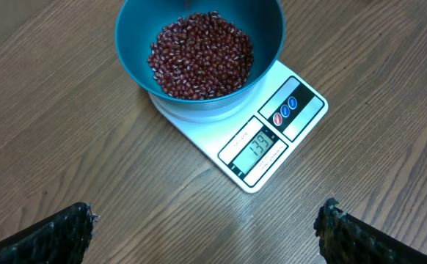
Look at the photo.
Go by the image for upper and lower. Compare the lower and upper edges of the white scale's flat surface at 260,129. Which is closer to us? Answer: lower
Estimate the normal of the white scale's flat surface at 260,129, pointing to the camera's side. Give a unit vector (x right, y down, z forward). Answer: (0.04, -0.22, -0.98)
